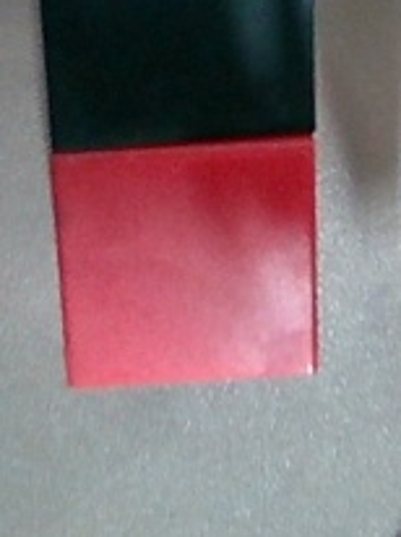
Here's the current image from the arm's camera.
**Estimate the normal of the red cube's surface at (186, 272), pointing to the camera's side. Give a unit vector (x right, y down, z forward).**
[0.08, 0.52, -0.85]

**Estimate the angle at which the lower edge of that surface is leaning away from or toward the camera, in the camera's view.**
32 degrees away from the camera

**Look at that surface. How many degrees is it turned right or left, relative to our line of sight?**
4 degrees right

